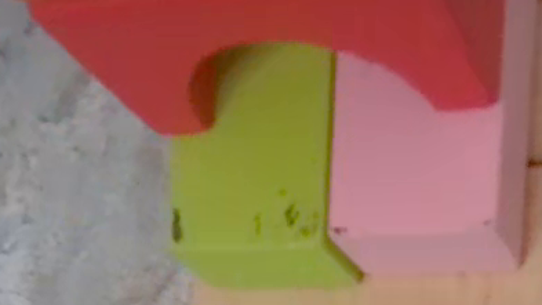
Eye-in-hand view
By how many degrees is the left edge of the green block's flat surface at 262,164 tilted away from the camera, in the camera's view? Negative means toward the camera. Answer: 31
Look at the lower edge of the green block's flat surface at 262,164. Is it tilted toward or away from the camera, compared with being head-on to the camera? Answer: toward the camera
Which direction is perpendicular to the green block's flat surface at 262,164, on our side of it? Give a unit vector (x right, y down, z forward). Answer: (-0.47, -0.40, -0.79)
